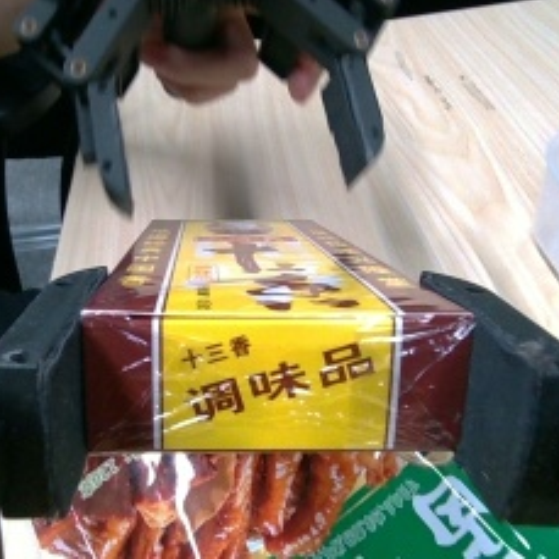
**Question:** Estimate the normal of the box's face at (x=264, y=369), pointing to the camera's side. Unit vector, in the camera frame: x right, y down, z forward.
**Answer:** x=0.15, y=0.21, z=-0.97

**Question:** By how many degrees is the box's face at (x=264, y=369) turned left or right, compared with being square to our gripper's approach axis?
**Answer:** right by 1 deg

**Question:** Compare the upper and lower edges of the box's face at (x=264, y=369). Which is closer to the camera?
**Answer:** the upper edge

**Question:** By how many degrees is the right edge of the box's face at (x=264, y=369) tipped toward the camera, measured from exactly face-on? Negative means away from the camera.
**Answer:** -7

